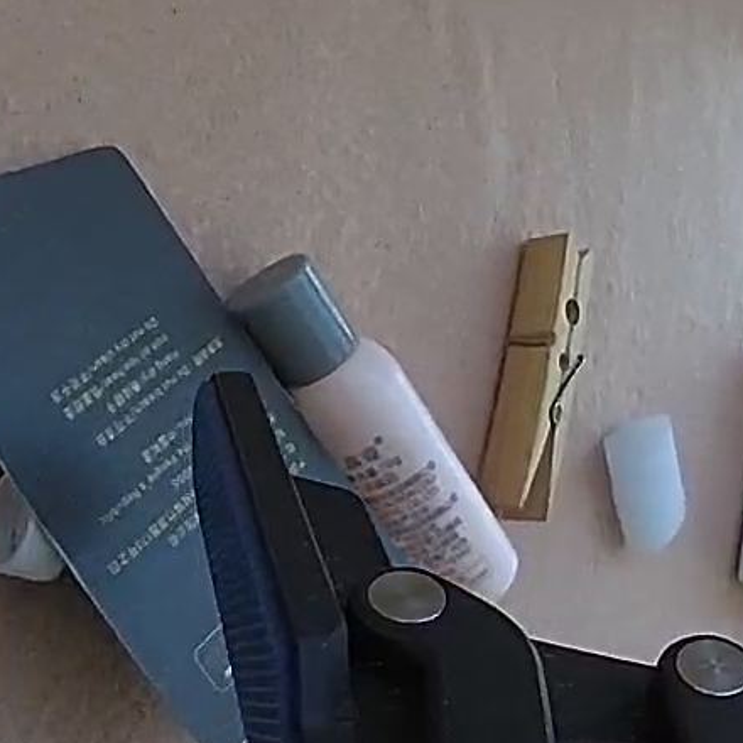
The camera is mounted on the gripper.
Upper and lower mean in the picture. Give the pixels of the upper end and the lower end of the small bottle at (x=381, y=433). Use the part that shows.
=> (x=257, y=270) and (x=502, y=597)
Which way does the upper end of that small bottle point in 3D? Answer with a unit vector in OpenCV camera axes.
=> [-0.56, -0.75, -0.35]
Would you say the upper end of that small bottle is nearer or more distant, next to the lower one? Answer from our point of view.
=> Nearer
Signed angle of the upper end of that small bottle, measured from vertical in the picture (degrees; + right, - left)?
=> -37
